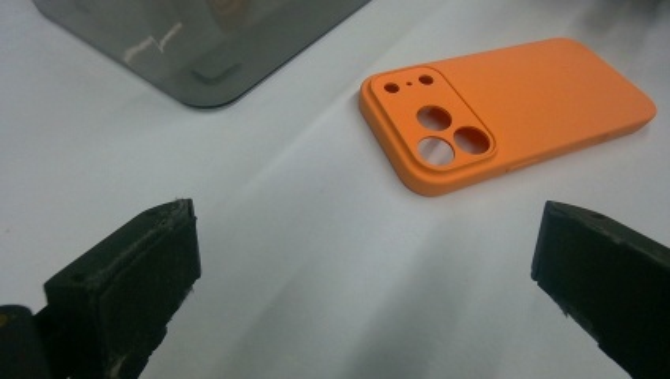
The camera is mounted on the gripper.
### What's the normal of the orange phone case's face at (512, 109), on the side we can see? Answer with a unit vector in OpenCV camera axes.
(0.07, -0.53, -0.84)

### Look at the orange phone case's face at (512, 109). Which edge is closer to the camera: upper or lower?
Lower.

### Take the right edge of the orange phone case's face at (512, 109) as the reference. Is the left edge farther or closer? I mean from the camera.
Closer.

